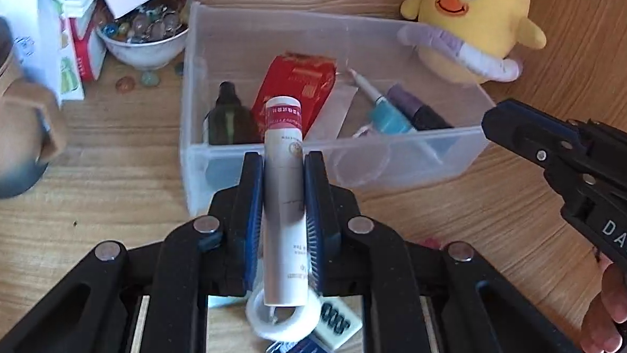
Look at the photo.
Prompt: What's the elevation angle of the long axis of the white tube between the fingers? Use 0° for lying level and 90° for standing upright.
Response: 19 degrees

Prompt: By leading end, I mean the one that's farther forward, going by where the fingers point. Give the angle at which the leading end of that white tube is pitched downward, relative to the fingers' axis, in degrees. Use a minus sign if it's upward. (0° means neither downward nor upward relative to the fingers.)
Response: -44

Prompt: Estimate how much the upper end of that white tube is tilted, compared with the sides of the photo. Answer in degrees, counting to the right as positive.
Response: -2

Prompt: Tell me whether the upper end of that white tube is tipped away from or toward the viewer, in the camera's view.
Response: away

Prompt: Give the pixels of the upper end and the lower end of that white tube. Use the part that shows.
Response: (281, 96) and (288, 306)

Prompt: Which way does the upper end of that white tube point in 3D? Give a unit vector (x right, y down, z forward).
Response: [-0.07, -0.97, 0.24]

